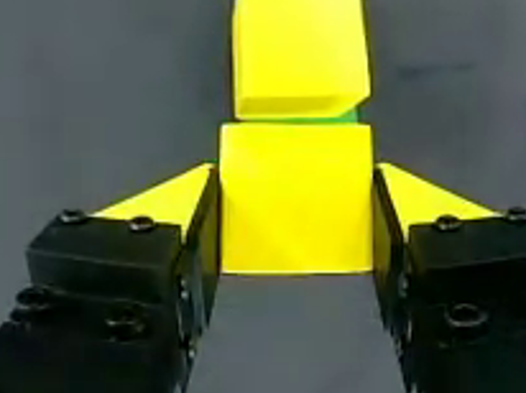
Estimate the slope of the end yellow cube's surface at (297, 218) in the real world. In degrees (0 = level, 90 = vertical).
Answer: 9 degrees
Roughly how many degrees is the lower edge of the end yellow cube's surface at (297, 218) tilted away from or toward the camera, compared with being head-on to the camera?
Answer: 7 degrees away
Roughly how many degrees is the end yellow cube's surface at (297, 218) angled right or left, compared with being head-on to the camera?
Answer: 4 degrees right
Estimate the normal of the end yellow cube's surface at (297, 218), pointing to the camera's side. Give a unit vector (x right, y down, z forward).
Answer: (0.00, 0.08, -1.00)
